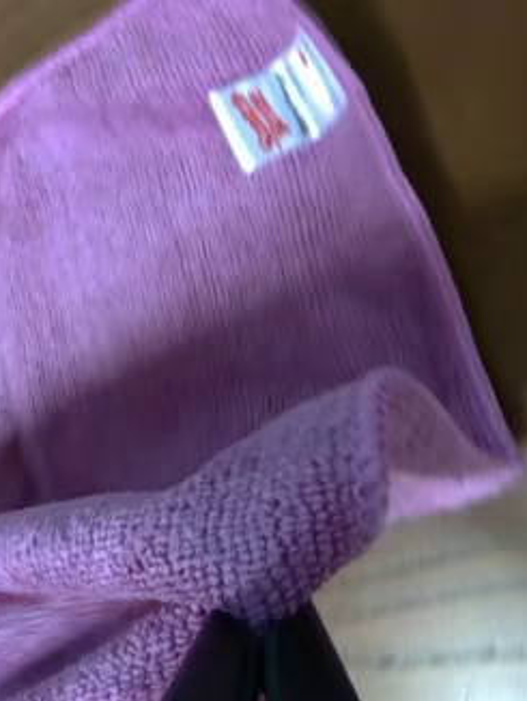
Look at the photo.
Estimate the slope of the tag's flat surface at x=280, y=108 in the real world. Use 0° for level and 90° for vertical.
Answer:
10 degrees.
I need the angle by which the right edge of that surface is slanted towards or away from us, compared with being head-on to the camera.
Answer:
31 degrees towards us.
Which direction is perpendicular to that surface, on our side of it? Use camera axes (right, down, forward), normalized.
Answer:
(-0.53, 0.17, -0.83)
